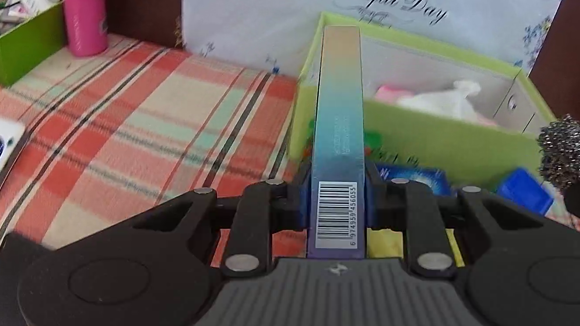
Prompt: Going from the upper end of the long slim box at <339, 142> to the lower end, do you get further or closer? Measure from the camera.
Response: closer

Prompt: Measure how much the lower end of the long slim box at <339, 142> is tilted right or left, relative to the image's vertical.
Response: left by 1°

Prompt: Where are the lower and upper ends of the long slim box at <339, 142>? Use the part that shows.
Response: <337, 259> and <341, 25>

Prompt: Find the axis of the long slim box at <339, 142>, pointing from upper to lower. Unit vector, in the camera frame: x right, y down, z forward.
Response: (-0.11, 0.82, -0.56)

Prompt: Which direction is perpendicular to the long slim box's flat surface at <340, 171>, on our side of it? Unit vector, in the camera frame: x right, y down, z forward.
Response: (-0.09, -0.58, -0.81)

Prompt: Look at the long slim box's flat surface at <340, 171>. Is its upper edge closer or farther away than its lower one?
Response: farther away

